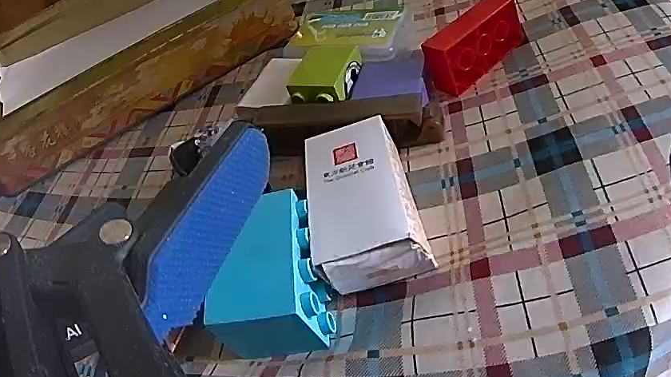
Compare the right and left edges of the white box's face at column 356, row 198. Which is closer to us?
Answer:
Right
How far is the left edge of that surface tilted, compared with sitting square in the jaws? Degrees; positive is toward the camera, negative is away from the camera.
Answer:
-11
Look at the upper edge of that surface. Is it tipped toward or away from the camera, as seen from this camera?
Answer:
Away
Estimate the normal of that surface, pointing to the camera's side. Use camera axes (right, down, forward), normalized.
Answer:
[-0.34, -0.64, -0.69]
